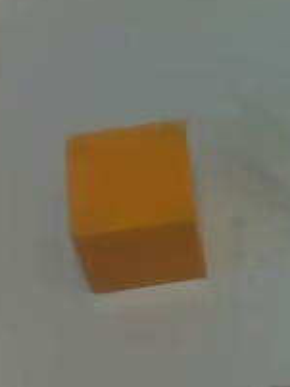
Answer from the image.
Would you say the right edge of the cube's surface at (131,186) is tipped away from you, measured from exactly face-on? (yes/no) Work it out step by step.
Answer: Normal (right, down, forward): [-0.15, -0.53, -0.84]
Result: no
